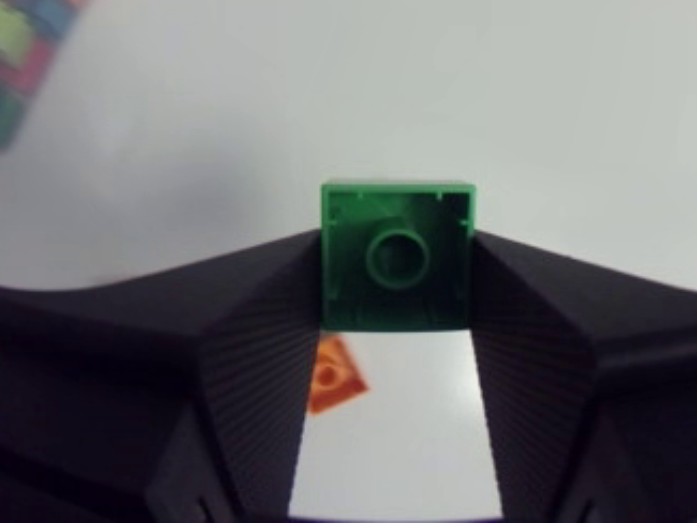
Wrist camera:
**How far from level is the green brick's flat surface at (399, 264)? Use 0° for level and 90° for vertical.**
14°

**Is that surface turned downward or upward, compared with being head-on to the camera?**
Downward

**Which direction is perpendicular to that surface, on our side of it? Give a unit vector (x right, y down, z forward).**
x=-0.09, y=0.20, z=-0.98

